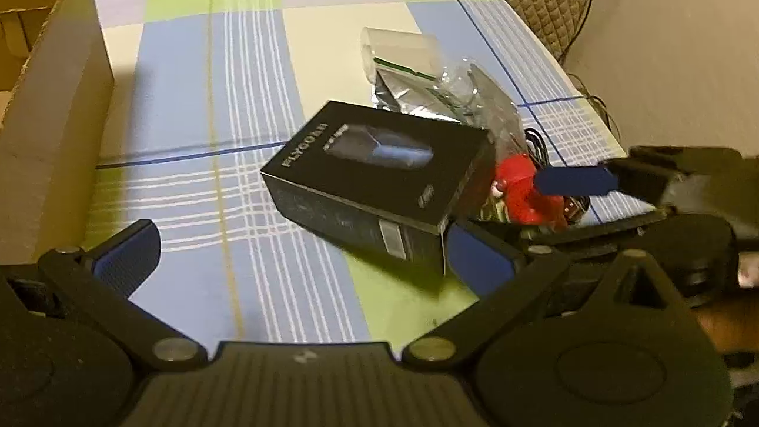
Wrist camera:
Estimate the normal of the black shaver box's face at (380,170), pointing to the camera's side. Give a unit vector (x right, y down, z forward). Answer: [-0.17, -0.59, -0.79]
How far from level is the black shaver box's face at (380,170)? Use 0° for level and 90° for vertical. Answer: 23 degrees
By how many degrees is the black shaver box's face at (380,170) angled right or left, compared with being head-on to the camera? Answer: 13 degrees left
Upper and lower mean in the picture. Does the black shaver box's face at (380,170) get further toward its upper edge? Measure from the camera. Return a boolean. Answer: True
